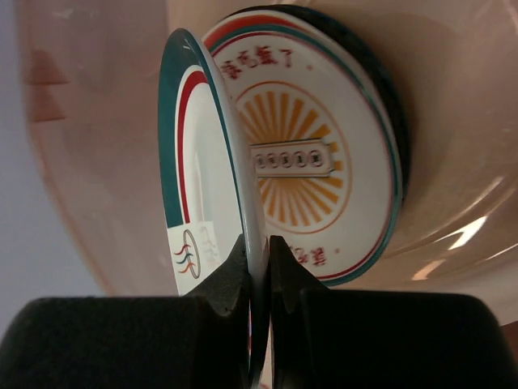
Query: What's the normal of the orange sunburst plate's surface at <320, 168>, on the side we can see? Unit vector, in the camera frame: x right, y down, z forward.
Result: [-0.67, 0.38, -0.64]
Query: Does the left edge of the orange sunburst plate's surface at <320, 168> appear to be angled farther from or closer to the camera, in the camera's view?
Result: farther
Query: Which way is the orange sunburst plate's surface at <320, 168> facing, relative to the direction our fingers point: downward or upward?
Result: up
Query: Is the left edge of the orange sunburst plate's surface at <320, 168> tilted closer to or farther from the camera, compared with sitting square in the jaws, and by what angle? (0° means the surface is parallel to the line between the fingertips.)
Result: farther by 42°
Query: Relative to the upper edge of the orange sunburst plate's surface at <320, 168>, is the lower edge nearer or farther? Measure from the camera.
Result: farther
